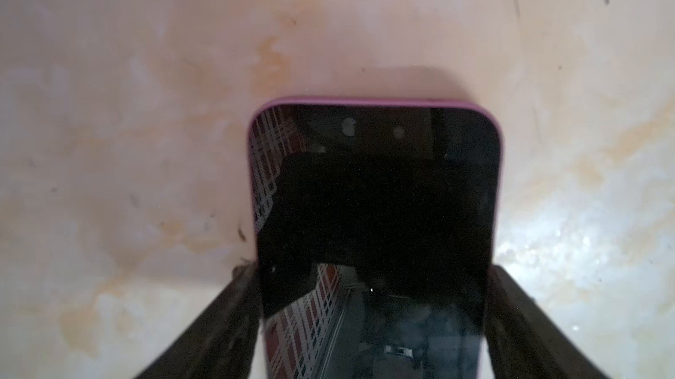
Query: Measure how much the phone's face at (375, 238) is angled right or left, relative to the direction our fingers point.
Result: Left by 4°
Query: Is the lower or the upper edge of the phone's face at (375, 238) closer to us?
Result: The upper edge
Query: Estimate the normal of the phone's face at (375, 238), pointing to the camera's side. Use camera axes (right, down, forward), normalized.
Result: [-0.16, 0.38, -0.91]
